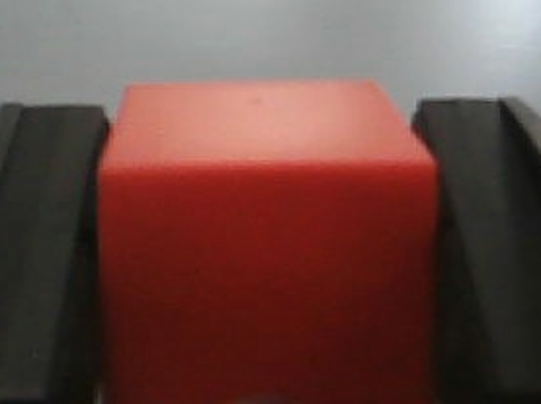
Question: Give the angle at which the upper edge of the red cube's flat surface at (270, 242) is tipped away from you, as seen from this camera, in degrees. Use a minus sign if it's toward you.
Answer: -34

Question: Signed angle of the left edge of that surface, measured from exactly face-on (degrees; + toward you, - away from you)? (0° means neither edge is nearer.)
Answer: 5

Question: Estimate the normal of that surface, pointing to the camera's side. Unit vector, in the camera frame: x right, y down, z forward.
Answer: x=0.08, y=0.52, z=-0.85

